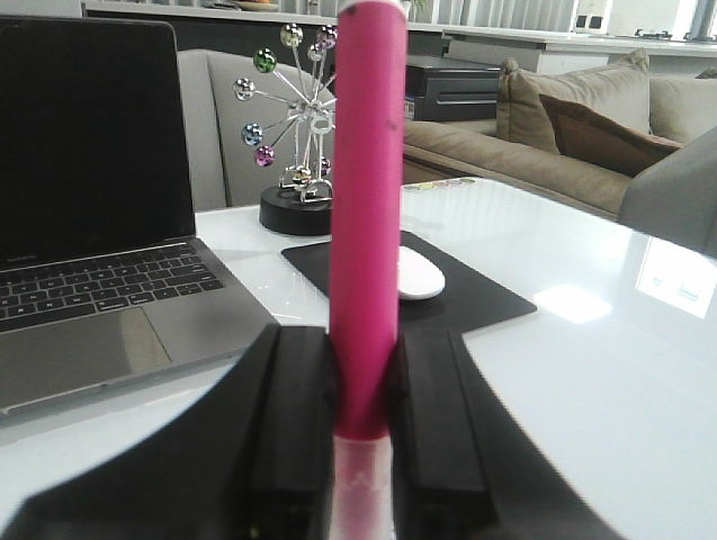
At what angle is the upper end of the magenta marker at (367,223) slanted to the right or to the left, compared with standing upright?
Left by 5 deg
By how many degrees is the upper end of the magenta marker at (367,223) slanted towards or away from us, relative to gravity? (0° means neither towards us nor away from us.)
Away by 17 deg
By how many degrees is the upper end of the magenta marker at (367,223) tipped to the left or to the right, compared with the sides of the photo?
Right by 2 deg
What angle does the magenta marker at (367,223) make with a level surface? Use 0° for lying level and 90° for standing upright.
73 deg
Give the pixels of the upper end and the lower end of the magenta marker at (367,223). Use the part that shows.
(373,0) and (361,439)
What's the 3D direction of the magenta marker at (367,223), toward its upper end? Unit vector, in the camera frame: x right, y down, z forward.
x=0.03, y=-0.99, z=-0.14
